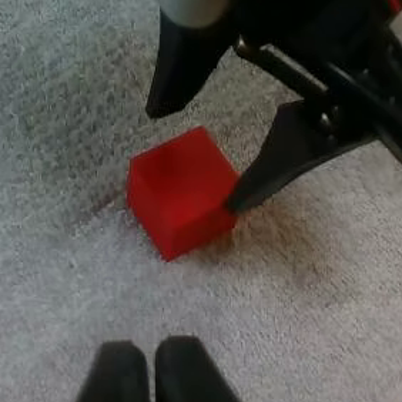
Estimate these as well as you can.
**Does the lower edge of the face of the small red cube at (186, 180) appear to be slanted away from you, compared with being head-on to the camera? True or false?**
false

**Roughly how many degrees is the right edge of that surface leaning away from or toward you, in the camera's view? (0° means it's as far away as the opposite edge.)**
6 deg away

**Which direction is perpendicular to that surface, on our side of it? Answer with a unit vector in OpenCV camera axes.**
x=0.11, y=-0.43, z=-0.90

